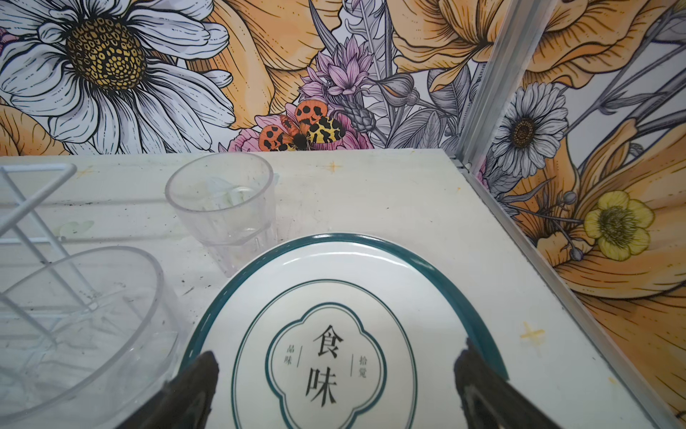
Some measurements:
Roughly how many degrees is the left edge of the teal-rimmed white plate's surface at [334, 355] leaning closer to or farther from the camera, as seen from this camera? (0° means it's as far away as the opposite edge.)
farther from the camera by 1°
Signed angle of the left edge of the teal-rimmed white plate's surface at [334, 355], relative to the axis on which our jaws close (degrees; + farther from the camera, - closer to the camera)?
1
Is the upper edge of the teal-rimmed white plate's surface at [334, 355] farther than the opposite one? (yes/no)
yes
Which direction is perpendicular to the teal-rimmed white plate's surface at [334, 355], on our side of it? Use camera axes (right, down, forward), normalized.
(0.01, -0.73, -0.69)
